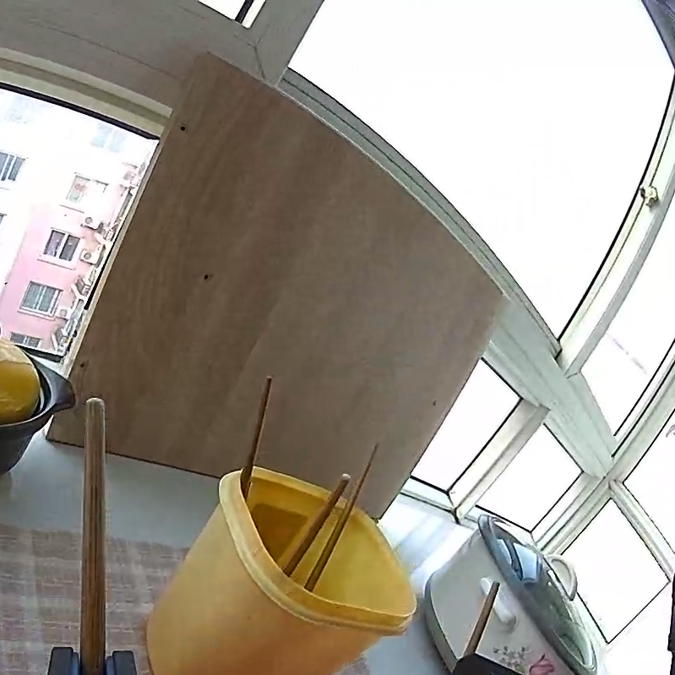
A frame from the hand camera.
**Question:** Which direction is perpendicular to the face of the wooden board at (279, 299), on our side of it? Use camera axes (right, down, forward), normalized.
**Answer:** (0.59, 0.35, -0.73)

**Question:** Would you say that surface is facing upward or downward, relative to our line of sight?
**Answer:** downward

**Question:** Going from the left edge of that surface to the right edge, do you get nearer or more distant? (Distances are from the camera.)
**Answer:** more distant

